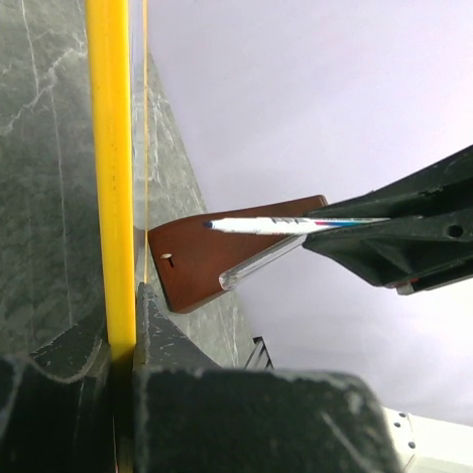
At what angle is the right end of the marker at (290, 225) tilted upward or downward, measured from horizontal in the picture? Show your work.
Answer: Ends: right (388, 222); left (204, 227)
Result: 1 degree upward
